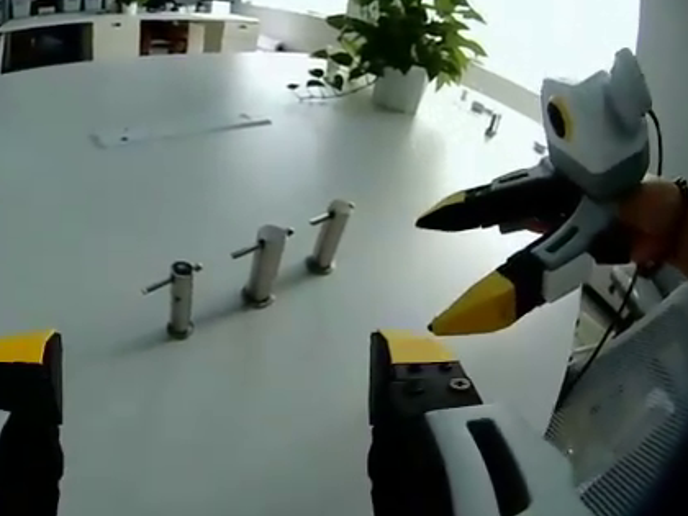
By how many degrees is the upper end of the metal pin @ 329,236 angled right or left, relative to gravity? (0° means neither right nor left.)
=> 1 degree left
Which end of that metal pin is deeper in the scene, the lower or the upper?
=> the lower end
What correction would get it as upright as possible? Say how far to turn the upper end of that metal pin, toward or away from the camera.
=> turn it 2 degrees toward the camera
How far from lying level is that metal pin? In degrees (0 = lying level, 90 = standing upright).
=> 88 degrees
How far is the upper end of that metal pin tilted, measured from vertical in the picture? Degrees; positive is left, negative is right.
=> -18
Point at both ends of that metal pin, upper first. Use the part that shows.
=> 341,199 and 316,273
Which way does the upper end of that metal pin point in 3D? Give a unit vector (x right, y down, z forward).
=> (0.29, -0.75, -0.59)
